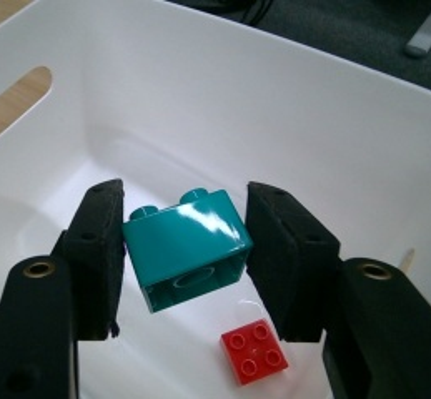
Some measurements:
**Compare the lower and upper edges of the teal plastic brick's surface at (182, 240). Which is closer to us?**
the lower edge

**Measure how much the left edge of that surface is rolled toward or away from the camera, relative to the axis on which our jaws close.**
3° away from the camera

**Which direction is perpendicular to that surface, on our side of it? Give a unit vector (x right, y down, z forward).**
x=0.10, y=-0.46, z=-0.88

